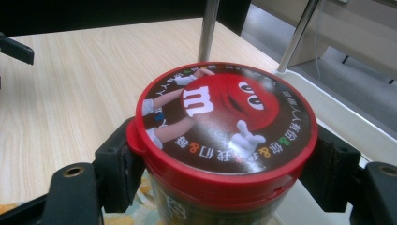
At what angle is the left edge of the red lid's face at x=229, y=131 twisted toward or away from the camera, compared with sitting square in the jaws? 2° toward the camera
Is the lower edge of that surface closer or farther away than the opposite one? closer
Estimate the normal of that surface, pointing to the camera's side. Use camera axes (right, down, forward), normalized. (0.05, -0.71, -0.70)
